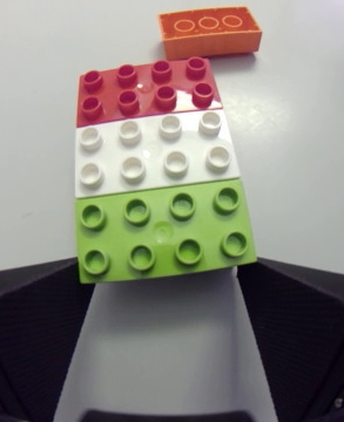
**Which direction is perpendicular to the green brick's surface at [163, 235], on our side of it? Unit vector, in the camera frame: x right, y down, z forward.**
x=-0.02, y=-0.23, z=-0.97

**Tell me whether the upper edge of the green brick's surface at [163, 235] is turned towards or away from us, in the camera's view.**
Away.

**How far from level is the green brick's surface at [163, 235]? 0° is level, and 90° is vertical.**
4 degrees.

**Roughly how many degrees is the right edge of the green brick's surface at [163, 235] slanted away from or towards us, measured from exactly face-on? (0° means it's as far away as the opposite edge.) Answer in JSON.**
{"direction": "towards", "degrees": 3}

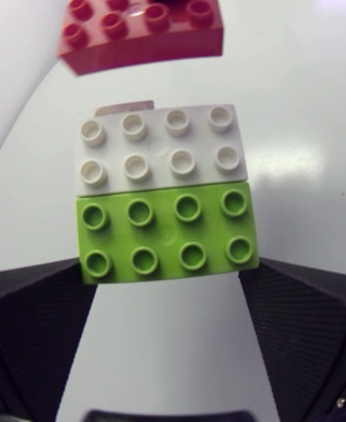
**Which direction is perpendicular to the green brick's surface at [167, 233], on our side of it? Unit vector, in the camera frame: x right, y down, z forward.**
x=-0.01, y=-0.12, z=-0.99

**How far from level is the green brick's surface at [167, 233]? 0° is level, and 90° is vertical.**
31 degrees.

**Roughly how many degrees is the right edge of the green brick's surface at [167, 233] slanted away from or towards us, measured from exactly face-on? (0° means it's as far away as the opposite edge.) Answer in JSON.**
{"direction": "towards", "degrees": 2}

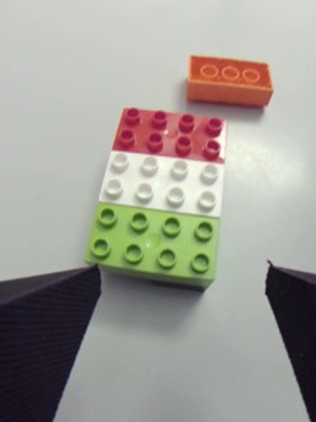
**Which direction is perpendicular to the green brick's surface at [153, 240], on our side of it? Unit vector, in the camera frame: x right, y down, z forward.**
x=0.00, y=-0.35, z=-0.94

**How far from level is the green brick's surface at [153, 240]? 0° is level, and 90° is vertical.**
2 degrees.

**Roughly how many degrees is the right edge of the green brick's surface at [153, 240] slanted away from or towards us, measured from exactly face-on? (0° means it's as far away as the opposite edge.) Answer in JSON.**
{"direction": "towards", "degrees": 1}

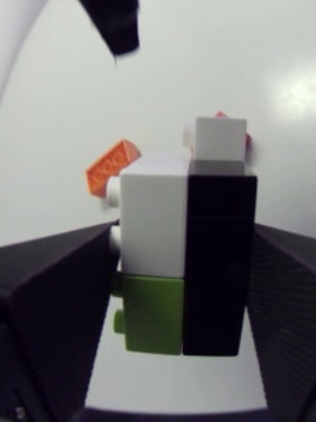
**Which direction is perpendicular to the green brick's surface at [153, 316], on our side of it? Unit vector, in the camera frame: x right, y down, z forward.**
x=-0.14, y=0.31, z=-0.94

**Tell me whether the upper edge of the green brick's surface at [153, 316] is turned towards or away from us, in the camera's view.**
Towards.

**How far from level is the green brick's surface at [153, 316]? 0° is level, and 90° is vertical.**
42 degrees.

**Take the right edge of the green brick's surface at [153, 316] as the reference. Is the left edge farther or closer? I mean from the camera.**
Farther.

